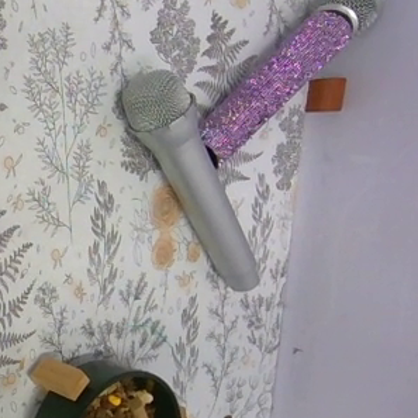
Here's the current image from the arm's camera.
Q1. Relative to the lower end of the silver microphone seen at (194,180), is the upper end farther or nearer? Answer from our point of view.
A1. nearer

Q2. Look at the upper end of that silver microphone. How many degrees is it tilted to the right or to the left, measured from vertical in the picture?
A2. 26 deg to the left

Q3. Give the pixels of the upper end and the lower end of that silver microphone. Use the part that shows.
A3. (142,72) and (246,290)

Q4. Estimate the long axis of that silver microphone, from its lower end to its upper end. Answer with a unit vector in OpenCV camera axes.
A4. (-0.31, -0.70, -0.64)

